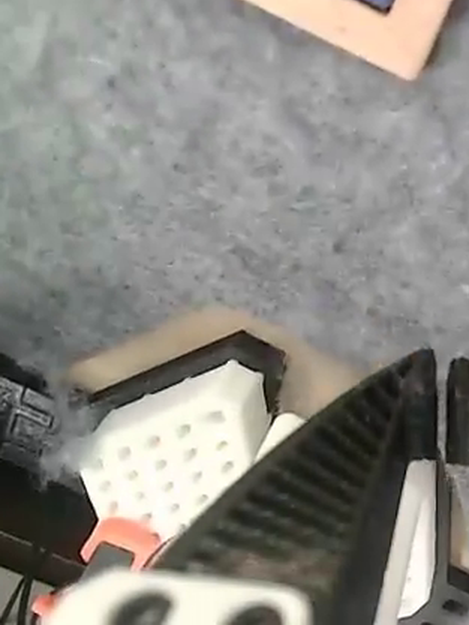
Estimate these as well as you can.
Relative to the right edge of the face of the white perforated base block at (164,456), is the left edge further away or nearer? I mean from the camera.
Further away.
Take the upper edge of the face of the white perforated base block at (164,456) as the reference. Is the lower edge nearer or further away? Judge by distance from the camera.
Further away.
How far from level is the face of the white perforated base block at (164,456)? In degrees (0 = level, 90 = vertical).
3 deg.
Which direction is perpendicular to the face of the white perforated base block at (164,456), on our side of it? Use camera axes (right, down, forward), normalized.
[-0.36, 0.54, -0.76]
